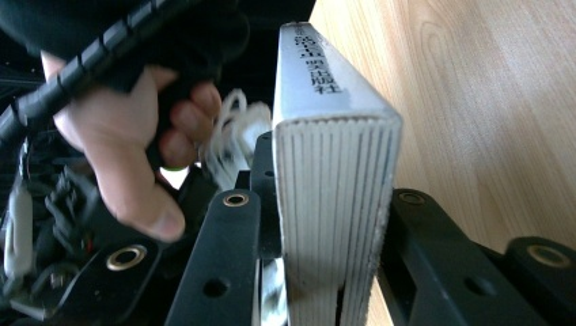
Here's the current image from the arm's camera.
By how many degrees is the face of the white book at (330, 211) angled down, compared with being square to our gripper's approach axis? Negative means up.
11
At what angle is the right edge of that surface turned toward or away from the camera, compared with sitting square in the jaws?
1° toward.
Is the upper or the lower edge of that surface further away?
Lower.
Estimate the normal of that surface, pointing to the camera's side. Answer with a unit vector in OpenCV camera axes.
[-0.02, 0.47, -0.88]
